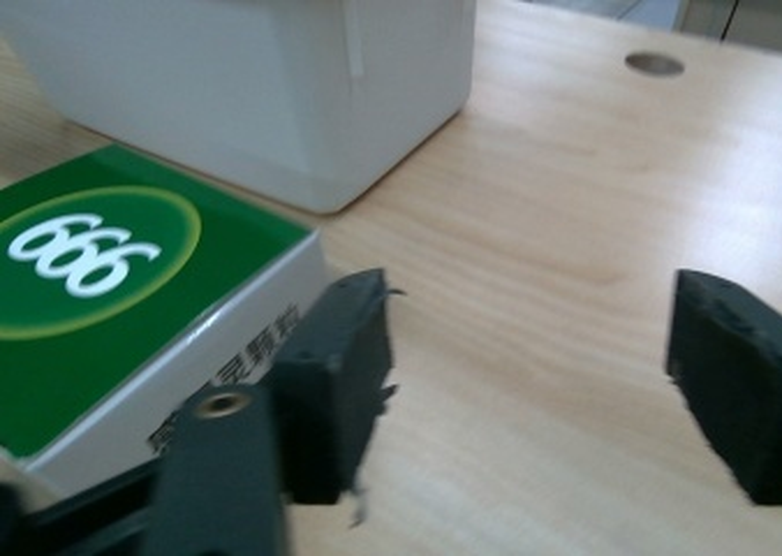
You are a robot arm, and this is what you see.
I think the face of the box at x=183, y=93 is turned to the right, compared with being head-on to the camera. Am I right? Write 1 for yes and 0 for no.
0
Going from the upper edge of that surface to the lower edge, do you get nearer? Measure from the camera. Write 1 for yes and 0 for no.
0
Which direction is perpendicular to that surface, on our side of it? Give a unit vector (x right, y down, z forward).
x=-0.56, y=0.64, z=-0.53
